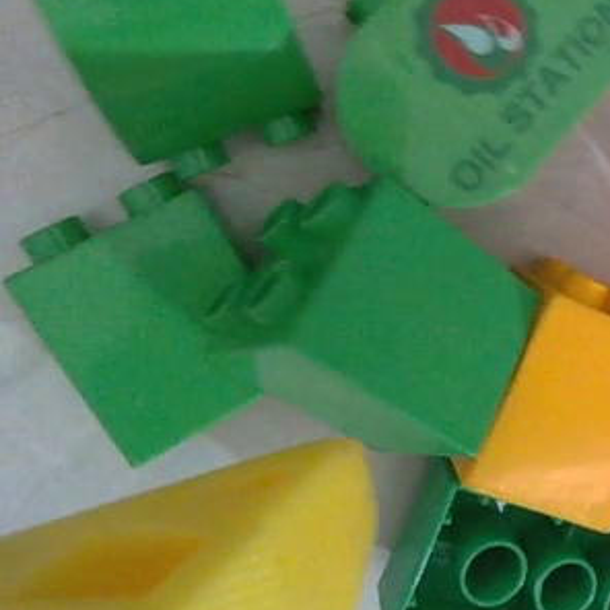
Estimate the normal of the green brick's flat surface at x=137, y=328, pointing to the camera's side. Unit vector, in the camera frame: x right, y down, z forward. (0.00, 0.19, -0.98)
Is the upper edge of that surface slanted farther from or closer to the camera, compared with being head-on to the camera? Closer
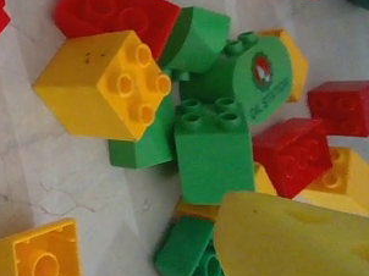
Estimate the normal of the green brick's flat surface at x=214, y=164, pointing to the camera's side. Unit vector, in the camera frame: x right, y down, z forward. (-0.04, 0.49, -0.87)
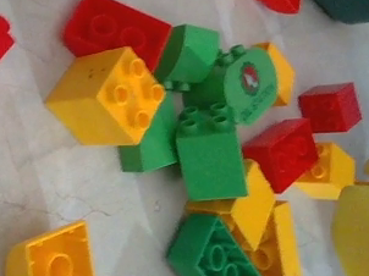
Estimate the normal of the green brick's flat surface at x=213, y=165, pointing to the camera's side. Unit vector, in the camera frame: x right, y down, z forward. (-0.07, 0.47, -0.88)
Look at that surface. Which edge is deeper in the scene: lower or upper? Lower
